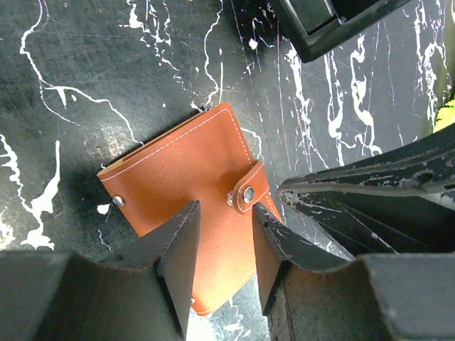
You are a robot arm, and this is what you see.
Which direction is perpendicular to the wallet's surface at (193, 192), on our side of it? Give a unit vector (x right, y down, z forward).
[0.47, 0.12, -0.88]

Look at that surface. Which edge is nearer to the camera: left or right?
Left

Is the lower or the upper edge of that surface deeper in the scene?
Lower

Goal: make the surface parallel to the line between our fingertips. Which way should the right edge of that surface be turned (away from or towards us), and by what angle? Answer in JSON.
{"turn": "towards", "degrees": 28}

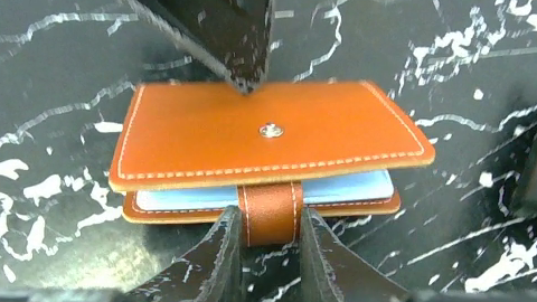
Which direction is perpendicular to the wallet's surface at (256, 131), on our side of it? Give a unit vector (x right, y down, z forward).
[-0.01, -0.84, -0.54]

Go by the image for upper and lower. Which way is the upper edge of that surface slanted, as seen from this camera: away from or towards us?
Away

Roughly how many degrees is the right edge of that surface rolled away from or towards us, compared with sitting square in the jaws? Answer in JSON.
{"direction": "away", "degrees": 1}

